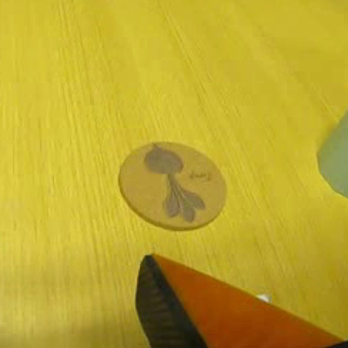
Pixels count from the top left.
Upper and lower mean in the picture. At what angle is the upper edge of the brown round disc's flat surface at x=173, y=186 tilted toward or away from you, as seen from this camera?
away from me by 36 degrees
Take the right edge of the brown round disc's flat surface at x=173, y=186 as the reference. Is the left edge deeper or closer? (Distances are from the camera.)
closer
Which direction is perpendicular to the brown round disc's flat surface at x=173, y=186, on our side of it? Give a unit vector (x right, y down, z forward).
x=0.33, y=-0.57, z=-0.75
